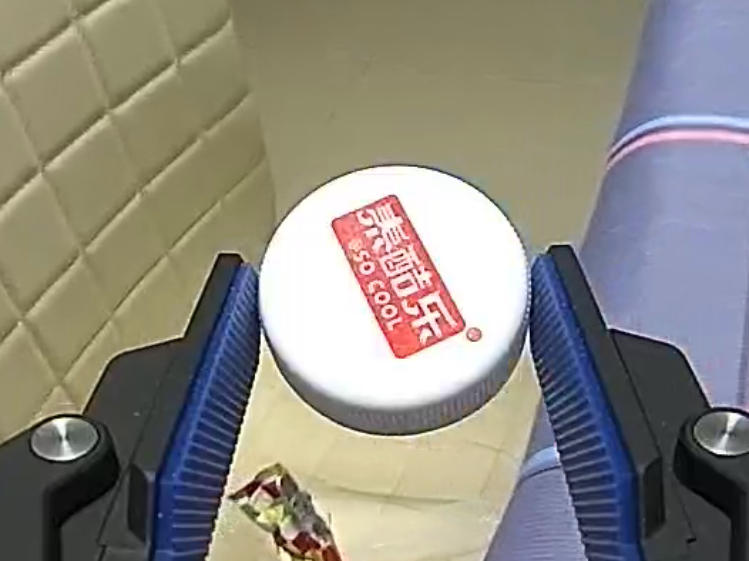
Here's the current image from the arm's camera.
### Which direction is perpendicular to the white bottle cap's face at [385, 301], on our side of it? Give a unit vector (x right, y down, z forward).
(-0.12, -0.38, -0.92)

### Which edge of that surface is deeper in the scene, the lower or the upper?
Upper

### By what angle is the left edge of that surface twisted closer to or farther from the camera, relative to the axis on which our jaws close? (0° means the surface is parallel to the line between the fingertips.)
6 deg farther

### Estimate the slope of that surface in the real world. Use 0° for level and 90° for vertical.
20 deg

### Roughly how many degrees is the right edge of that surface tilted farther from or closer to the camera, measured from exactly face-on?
7 deg closer

